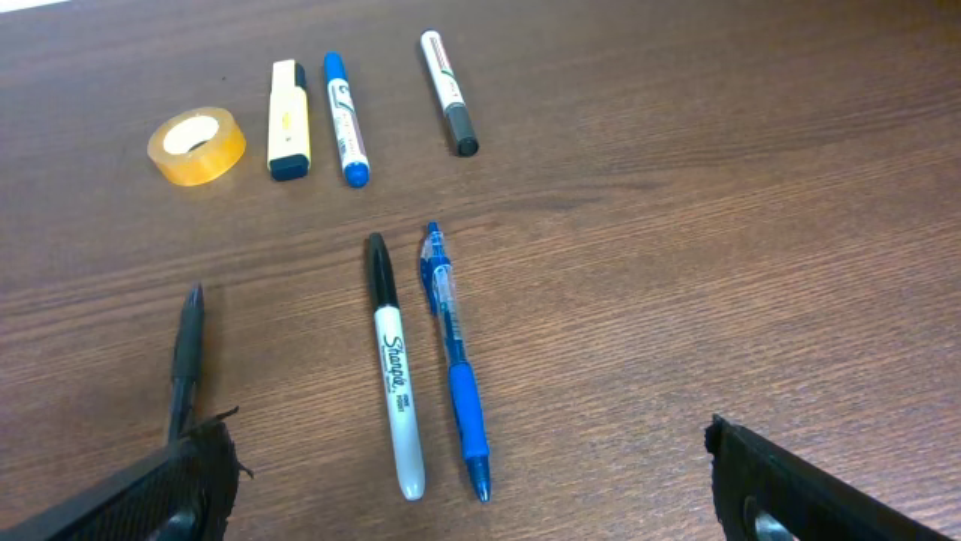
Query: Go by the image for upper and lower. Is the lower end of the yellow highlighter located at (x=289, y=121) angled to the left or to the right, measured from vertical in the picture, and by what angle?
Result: Right by 1 degree
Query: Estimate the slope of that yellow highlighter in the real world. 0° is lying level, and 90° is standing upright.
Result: 1 degree
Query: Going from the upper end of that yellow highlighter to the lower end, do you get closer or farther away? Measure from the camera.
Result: Closer
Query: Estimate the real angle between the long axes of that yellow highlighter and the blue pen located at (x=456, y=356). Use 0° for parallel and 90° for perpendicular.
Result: 3 degrees
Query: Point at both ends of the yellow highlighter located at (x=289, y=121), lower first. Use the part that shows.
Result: (x=289, y=180) and (x=288, y=58)
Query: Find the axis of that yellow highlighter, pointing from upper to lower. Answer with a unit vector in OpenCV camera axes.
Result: [0.23, 0.80, -0.56]
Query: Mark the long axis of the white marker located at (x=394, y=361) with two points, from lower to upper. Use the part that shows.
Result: (x=416, y=499) and (x=373, y=233)
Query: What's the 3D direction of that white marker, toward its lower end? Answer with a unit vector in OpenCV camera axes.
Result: [0.24, 0.78, -0.58]
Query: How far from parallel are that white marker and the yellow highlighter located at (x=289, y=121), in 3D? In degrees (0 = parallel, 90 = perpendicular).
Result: 2 degrees
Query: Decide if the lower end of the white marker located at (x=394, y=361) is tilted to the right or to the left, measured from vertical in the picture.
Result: Right
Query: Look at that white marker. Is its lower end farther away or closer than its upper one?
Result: Closer
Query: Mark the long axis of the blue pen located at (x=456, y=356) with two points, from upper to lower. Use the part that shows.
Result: (x=427, y=223) and (x=488, y=500)
